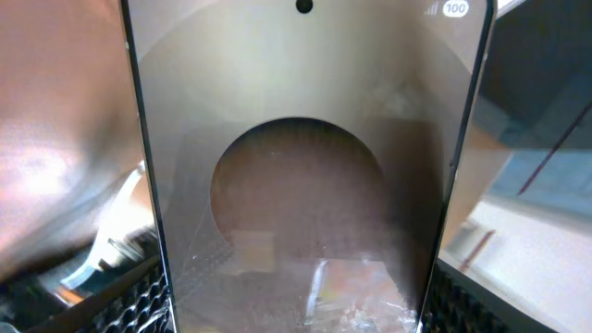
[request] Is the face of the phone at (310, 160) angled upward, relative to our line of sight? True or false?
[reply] False
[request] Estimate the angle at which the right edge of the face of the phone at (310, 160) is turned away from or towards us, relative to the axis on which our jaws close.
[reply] 1 deg towards us
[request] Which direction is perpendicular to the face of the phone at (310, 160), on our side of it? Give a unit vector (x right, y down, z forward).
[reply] x=-0.03, y=0.33, z=-0.94
